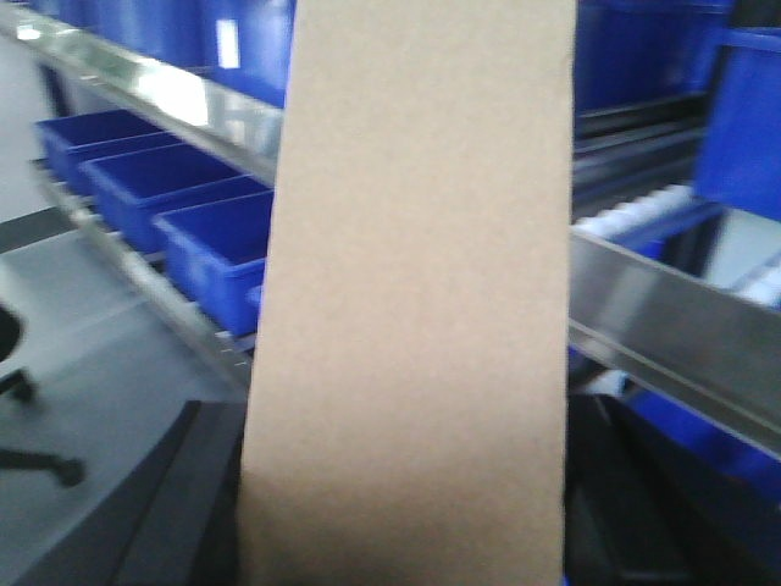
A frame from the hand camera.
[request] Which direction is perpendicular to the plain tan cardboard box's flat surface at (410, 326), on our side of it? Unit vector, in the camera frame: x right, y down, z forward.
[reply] x=-0.04, y=-0.12, z=-0.99
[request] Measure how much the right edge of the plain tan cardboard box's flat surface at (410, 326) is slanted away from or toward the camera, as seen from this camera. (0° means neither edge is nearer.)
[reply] 0°.
